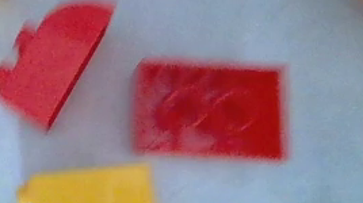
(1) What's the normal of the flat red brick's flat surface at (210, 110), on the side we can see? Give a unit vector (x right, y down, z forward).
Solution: [0.21, -0.14, -0.97]
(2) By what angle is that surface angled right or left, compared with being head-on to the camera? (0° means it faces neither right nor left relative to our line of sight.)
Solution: 15 degrees right
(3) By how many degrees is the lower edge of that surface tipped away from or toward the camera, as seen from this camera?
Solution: 7 degrees toward
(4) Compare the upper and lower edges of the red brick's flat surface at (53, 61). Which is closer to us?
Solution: lower
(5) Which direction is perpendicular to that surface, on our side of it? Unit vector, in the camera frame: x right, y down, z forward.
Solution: [0.22, -0.15, -0.97]
